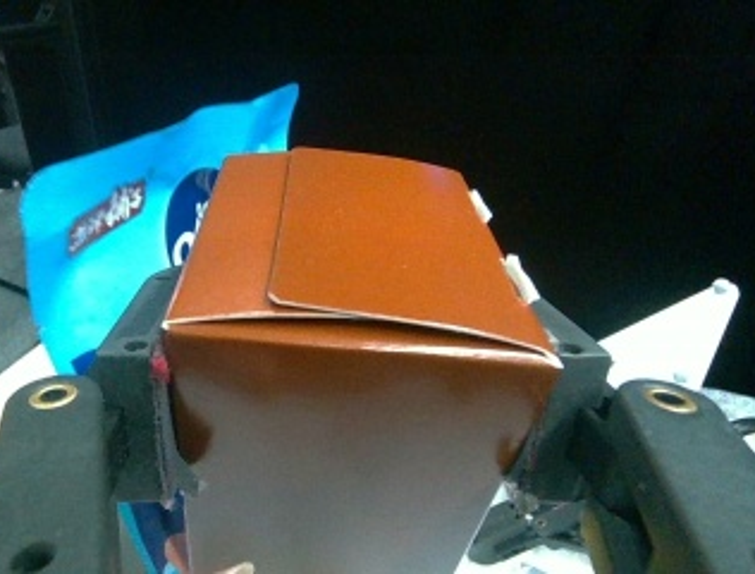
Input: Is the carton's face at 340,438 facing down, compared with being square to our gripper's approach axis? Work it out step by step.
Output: Normal (right, down, forward): x=0.12, y=0.53, z=-0.84
Fingers: x=-0.17, y=-0.32, z=0.93
Result: yes
